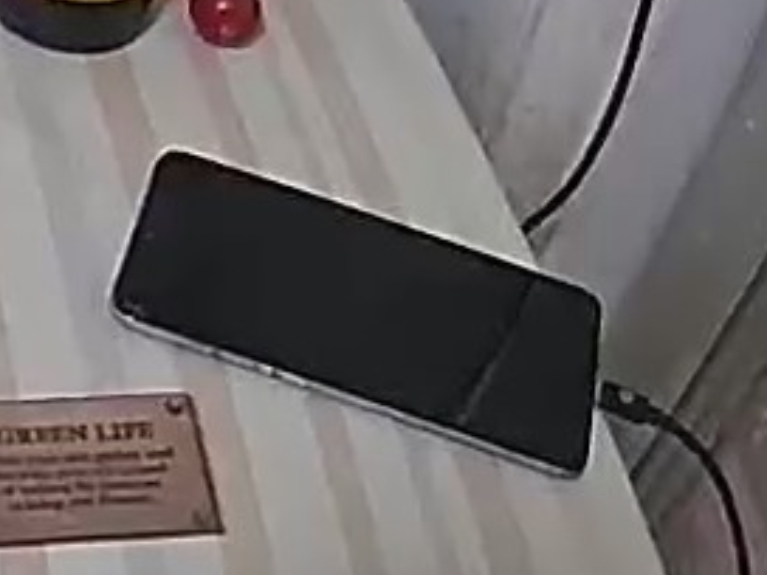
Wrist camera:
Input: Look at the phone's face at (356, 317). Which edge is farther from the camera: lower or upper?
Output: Upper
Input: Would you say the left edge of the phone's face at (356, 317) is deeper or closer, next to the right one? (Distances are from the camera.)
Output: Closer
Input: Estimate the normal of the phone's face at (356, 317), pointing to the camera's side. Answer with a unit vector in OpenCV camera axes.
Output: x=0.29, y=-0.63, z=-0.72
